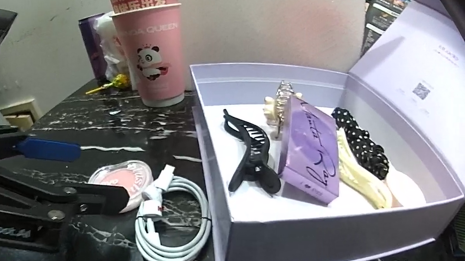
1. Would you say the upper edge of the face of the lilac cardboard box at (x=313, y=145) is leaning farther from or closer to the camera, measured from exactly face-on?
Farther
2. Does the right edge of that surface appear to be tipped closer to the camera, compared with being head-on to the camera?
No
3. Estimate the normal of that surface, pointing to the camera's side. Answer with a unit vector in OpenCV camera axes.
[0.29, -0.64, -0.72]
